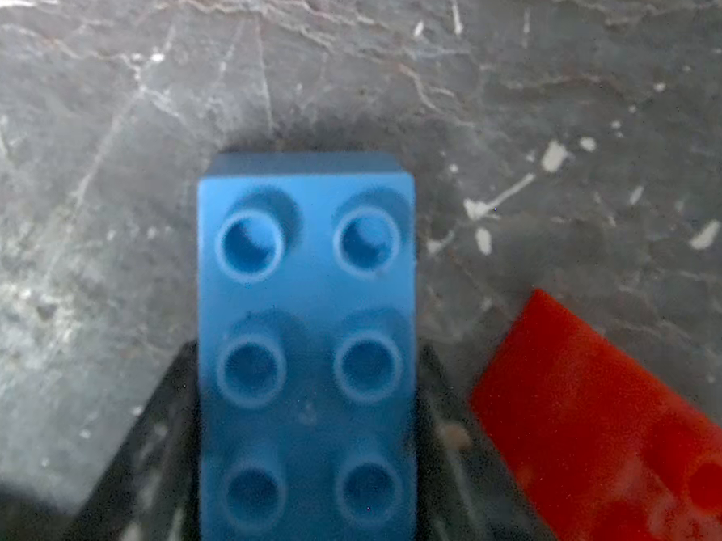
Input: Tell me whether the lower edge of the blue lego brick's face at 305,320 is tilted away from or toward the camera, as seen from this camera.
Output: away from the camera
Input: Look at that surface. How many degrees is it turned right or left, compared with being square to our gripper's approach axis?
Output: 8° right
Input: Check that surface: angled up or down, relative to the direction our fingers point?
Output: up
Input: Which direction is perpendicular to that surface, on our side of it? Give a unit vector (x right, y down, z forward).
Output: x=0.20, y=0.31, z=-0.93
